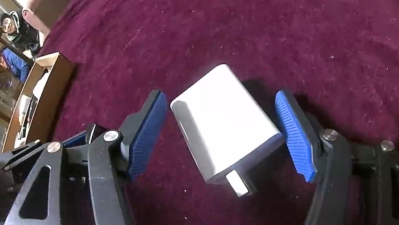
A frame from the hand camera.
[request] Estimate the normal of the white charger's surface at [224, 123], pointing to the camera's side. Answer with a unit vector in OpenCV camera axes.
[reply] [-0.50, -0.36, -0.79]
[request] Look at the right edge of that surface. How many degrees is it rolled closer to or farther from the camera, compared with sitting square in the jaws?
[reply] 26 deg closer to the camera
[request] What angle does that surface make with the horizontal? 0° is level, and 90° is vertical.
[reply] 3 deg
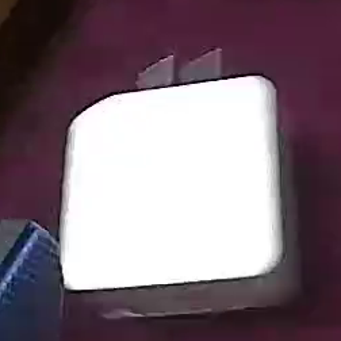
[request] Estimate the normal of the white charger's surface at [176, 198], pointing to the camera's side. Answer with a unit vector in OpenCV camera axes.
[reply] [-0.30, -0.43, -0.85]
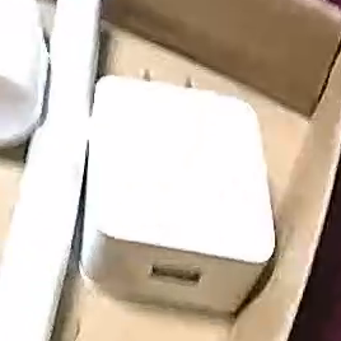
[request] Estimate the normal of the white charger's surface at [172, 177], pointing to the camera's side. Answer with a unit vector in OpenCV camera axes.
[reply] [0.20, -0.65, -0.74]
